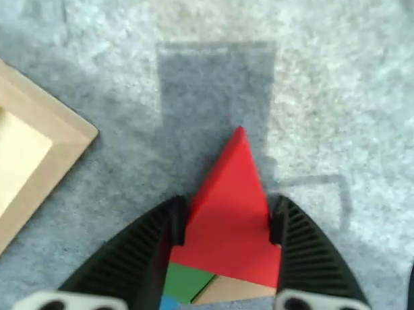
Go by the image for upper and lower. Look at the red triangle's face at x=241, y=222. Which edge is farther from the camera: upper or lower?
The lower edge.
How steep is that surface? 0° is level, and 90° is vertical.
9°.
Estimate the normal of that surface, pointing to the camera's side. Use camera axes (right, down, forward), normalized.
[0.05, 0.49, -0.87]
